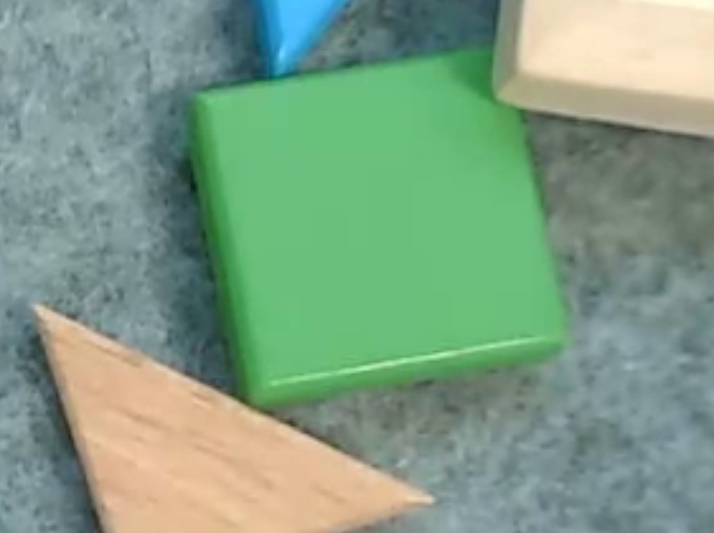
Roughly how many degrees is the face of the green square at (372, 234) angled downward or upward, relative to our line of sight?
16° up
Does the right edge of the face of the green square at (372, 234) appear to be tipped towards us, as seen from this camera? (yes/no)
no
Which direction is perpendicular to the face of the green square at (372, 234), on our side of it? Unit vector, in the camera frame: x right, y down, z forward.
(0.23, -0.25, -0.94)
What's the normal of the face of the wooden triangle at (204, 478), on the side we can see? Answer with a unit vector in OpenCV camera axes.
(0.19, -0.22, -0.96)
